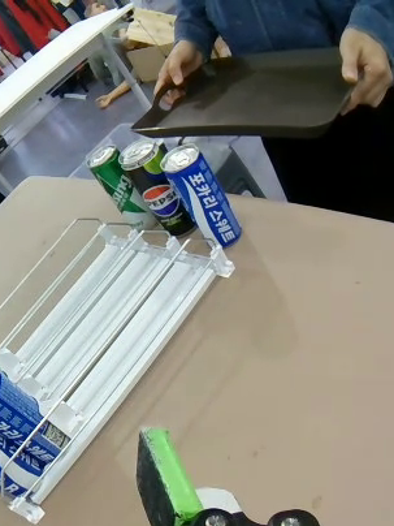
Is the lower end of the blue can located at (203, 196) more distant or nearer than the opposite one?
More distant

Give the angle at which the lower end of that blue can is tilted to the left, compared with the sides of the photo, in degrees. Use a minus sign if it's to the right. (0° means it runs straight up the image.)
-29

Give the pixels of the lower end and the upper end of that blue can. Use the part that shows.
(229, 245) and (175, 147)

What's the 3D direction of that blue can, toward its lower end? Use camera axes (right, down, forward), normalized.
[0.41, 0.73, 0.55]

